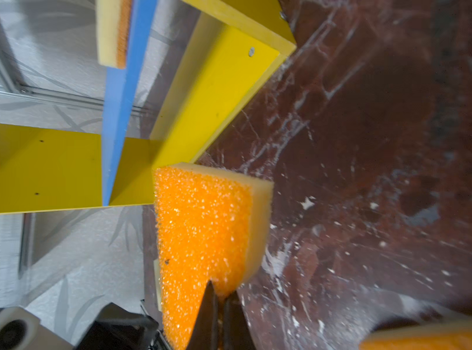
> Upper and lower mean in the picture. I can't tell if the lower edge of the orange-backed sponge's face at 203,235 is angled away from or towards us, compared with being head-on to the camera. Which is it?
away from us
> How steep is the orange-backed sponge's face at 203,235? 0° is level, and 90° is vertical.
15°
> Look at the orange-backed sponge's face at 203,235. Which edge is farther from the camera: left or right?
the left edge
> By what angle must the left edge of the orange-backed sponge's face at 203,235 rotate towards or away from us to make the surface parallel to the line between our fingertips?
turn it towards us by 44°
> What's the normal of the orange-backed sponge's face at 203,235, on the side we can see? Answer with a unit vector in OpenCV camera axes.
(-0.61, 0.10, -0.78)
